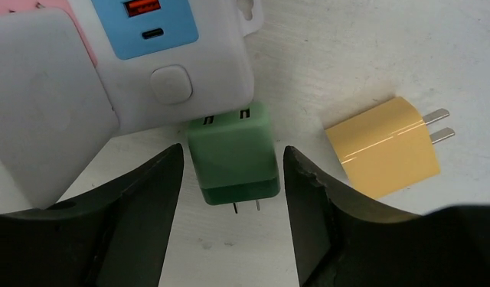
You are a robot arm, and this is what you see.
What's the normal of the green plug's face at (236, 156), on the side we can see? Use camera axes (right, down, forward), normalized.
[0.01, 0.44, -0.90]
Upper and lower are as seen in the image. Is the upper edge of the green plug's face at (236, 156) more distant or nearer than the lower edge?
nearer
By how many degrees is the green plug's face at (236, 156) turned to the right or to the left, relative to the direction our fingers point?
1 deg right
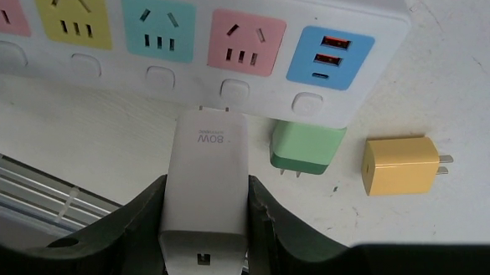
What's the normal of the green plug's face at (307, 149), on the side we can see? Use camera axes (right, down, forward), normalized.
[-0.06, 0.65, -0.76]
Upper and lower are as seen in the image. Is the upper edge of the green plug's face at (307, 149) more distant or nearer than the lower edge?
nearer
